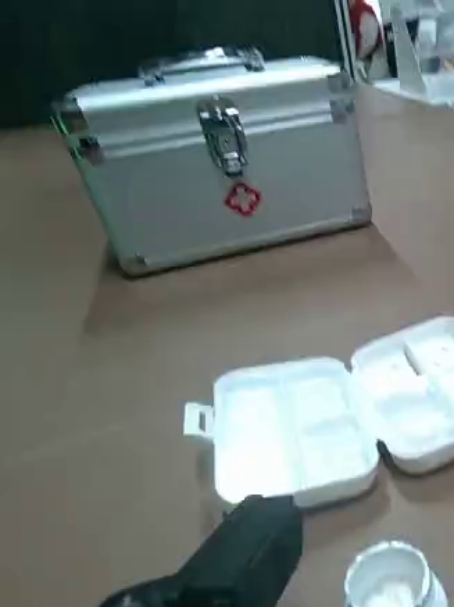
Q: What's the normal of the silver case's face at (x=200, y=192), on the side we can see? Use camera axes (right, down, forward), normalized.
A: x=0.05, y=0.41, z=-0.91
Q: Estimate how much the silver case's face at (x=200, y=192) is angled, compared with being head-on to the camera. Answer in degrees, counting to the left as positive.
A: 0
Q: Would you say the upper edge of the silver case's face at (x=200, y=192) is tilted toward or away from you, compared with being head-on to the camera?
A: Toward me
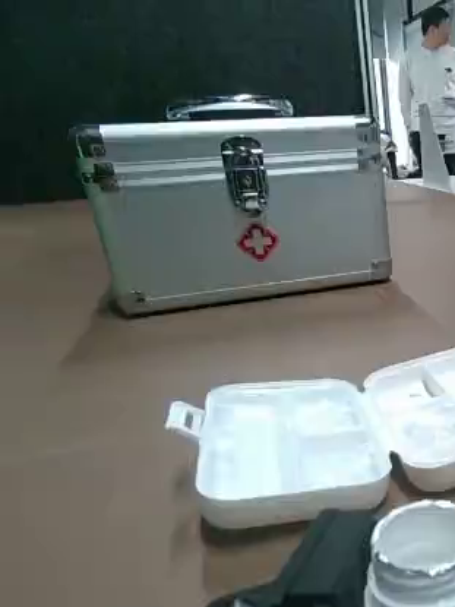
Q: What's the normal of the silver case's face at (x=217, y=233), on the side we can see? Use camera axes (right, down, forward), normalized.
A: x=0.01, y=0.26, z=-0.97
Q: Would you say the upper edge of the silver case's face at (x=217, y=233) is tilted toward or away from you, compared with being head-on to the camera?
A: Toward me
